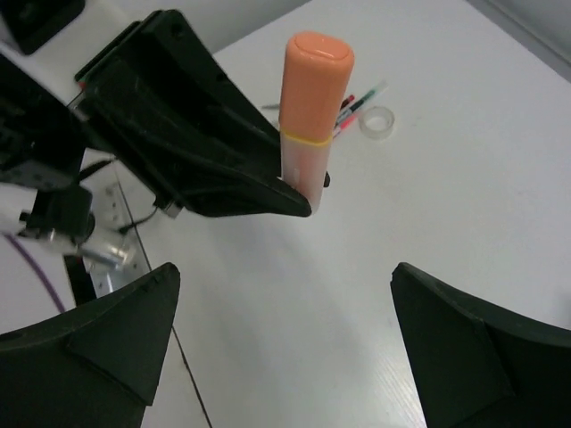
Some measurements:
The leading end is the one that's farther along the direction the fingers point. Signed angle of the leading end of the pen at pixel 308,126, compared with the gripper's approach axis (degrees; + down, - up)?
74
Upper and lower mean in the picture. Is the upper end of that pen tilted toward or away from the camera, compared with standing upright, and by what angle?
3 degrees away
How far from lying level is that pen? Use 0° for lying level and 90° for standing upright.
80 degrees
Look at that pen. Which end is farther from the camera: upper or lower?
lower
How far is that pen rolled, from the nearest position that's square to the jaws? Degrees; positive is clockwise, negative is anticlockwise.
0
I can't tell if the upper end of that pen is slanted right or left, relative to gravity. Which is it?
right
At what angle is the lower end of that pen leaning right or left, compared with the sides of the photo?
3 degrees left
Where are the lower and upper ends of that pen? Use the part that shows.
303,210 and 314,32
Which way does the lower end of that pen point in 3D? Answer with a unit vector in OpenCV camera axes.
[0.02, 0.45, 0.89]
